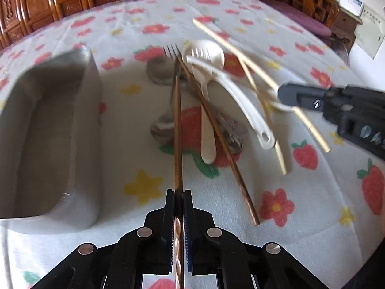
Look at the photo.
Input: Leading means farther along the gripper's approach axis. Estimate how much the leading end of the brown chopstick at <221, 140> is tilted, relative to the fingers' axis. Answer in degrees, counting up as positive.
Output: 46
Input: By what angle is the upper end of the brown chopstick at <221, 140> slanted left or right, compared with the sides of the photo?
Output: 25 deg left
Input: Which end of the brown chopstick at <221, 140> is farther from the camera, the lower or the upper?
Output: The upper end
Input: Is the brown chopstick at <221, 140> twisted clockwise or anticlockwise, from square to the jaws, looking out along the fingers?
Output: Anticlockwise
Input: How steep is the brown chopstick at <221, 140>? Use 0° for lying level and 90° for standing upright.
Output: 3 deg
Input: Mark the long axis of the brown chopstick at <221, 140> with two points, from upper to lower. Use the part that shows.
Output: <179, 57> and <257, 225>
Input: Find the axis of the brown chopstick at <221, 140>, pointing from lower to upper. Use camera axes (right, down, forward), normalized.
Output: (-0.32, -0.83, 0.45)
